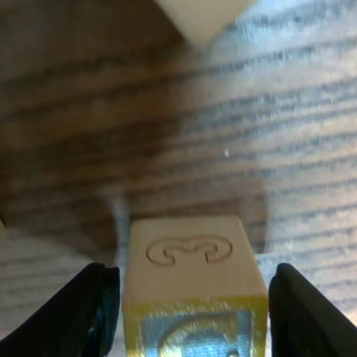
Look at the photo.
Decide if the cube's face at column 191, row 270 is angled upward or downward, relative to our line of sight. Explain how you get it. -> Normal (right, down, forward): x=0.00, y=-0.87, z=-0.48
Result: Upward
